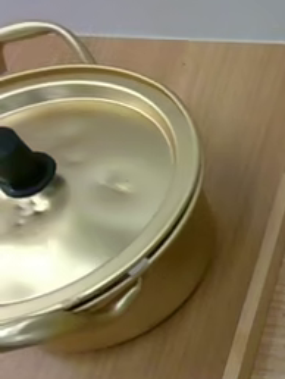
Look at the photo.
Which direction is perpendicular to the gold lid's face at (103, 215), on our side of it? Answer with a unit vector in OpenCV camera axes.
(-0.36, -0.61, -0.70)
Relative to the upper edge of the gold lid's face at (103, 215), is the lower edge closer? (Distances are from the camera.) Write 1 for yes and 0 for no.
1
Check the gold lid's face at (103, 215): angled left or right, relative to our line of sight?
Left.
